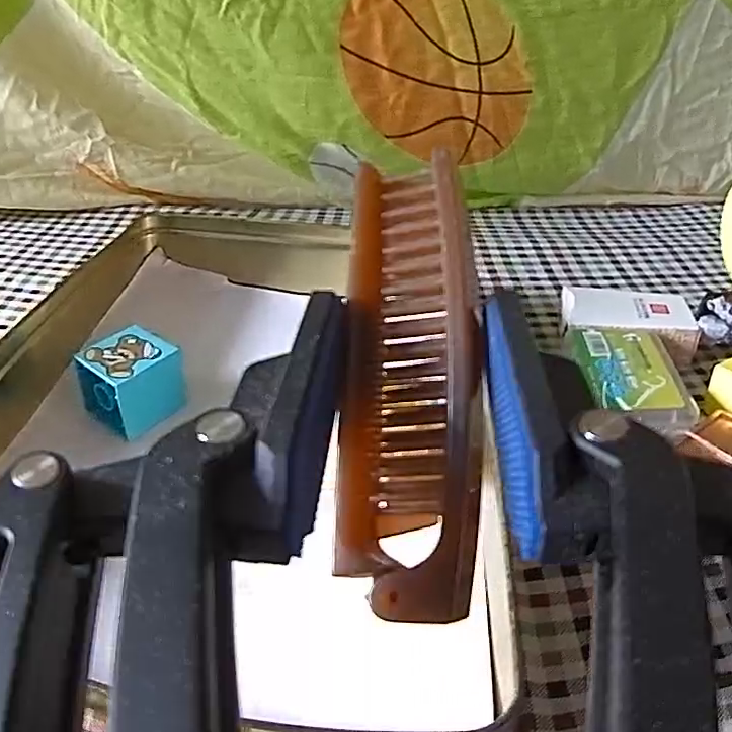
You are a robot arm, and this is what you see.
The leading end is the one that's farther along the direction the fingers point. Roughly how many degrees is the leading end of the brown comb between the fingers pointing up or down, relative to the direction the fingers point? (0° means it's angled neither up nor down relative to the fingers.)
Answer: Up by 39°.
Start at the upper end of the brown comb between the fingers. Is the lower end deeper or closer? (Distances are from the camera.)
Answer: Closer.
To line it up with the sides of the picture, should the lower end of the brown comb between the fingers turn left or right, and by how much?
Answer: Turn it right by 1°.
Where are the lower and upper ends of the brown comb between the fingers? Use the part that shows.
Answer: (x=407, y=622) and (x=415, y=150)
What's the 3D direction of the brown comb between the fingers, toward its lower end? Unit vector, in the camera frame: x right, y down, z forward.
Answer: x=-0.05, y=0.96, z=-0.27
